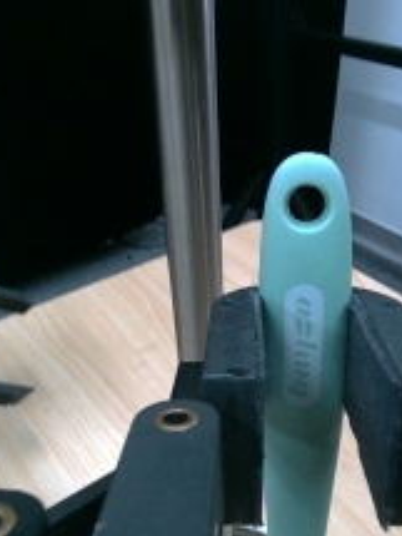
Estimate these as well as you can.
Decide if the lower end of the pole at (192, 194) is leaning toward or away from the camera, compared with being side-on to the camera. away
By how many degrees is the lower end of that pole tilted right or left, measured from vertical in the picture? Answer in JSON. {"direction": "right", "degrees": 1}
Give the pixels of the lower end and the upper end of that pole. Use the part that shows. (196, 367) and (188, 0)
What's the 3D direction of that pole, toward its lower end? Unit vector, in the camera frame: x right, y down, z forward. [0.01, 0.88, 0.47]
